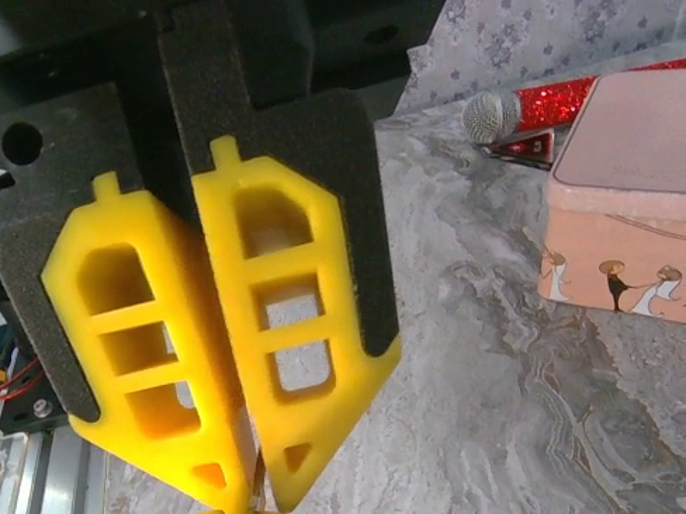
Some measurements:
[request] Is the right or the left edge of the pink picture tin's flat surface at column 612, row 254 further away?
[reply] left
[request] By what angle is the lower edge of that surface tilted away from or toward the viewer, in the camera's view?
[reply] away by 35°
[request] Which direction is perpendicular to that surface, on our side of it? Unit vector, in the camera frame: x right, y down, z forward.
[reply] [-0.43, 0.58, -0.69]
